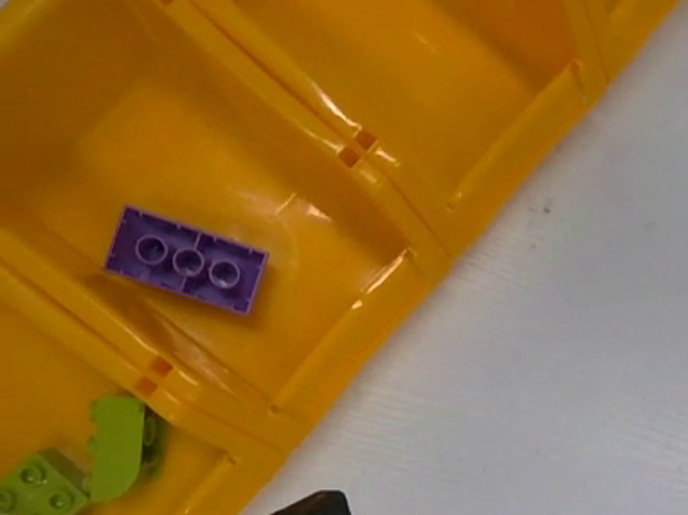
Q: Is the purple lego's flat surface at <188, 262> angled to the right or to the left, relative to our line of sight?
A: left
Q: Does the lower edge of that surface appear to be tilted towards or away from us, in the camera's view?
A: towards
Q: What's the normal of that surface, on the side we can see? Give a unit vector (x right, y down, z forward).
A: [-0.08, -0.18, -0.98]
